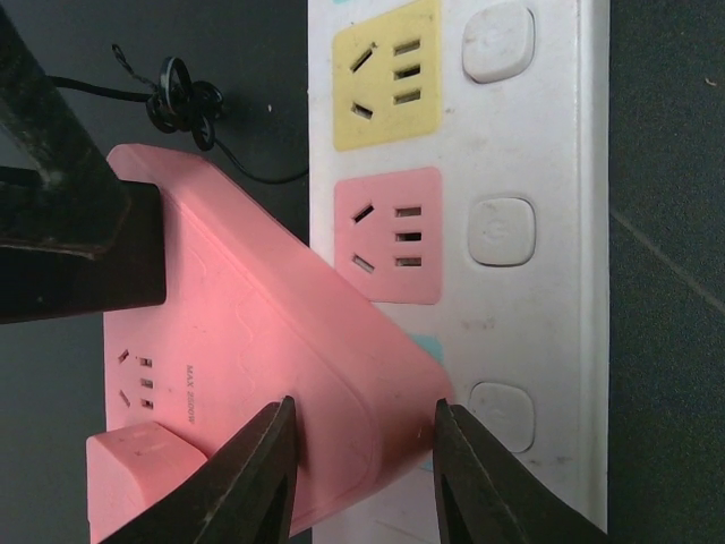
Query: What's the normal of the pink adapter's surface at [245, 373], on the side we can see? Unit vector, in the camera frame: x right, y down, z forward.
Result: x=-0.59, y=0.00, z=-0.81
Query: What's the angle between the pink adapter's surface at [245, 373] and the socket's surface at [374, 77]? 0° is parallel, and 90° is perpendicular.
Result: 1°
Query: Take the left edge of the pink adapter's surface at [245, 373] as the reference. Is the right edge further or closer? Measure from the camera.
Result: closer
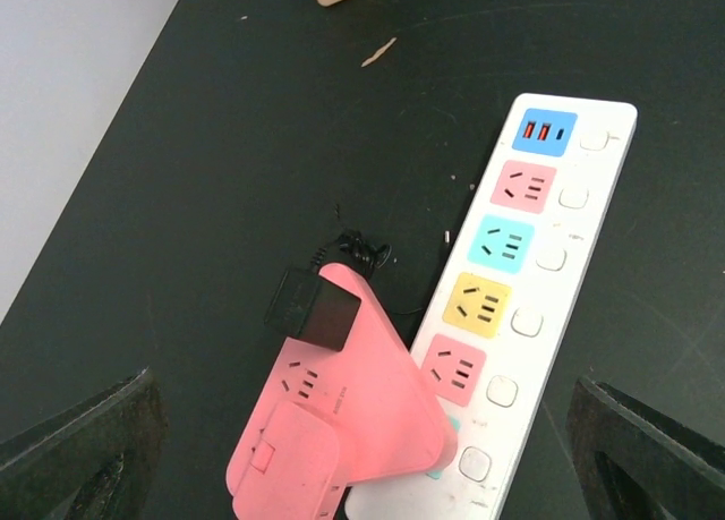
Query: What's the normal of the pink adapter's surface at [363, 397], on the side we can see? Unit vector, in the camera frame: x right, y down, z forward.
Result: x=-0.40, y=-0.35, z=-0.85
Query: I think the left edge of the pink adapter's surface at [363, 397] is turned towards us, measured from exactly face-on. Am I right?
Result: no
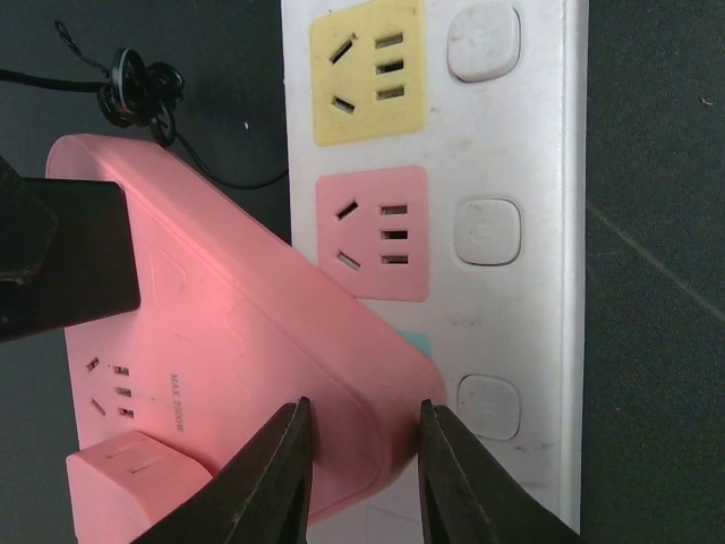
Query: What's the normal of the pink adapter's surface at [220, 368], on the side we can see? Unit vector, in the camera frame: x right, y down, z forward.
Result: x=-0.51, y=0.08, z=-0.86
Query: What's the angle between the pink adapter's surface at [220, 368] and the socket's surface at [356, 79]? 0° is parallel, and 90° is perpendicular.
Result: 3°
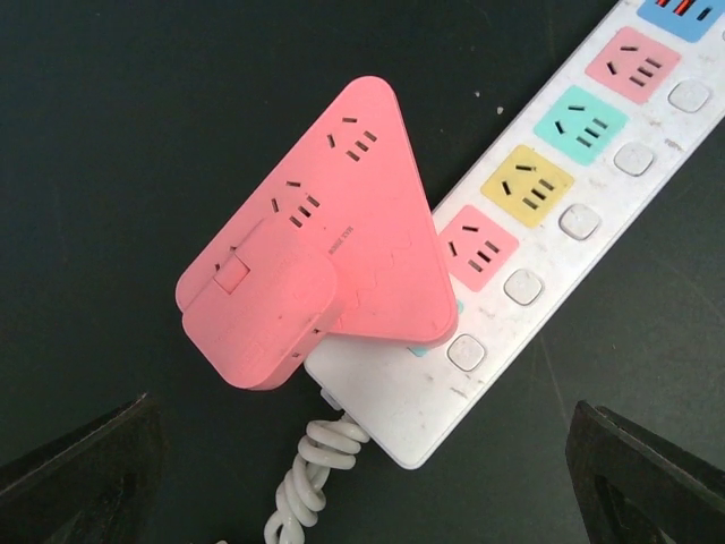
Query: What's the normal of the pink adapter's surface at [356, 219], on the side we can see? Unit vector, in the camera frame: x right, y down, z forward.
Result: x=-0.20, y=-0.22, z=-0.96
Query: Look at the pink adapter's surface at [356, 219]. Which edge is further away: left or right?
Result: left
